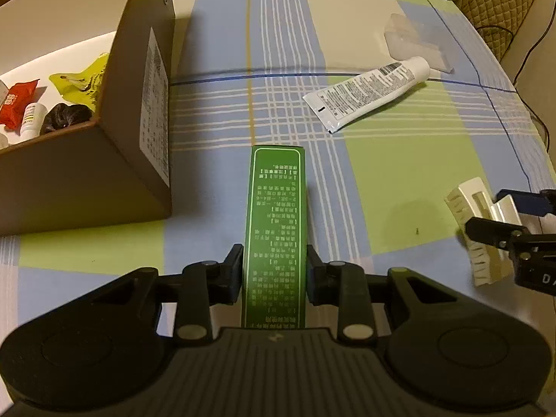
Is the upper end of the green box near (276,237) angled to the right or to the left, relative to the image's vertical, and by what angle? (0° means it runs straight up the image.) 2° right
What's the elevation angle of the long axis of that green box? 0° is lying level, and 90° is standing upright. 2°
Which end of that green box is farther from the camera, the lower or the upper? upper
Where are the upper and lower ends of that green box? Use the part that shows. (280,145) and (273,329)
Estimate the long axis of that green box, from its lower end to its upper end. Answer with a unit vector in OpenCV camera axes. x=0.03, y=-0.94, z=0.33
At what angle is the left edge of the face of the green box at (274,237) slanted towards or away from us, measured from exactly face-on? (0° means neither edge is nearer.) 2° towards
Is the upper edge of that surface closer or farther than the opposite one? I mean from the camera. farther
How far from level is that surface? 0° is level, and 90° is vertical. 3°
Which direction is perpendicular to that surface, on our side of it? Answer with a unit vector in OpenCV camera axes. x=0.05, y=-0.33, z=-0.94
